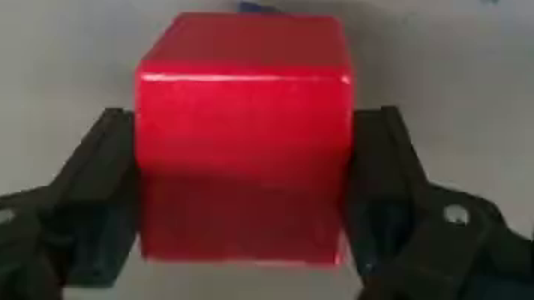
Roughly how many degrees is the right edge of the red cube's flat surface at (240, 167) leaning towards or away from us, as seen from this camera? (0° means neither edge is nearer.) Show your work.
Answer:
Normal (right, down, forward): x=-0.01, y=0.42, z=-0.91
Result: 4 degrees towards us
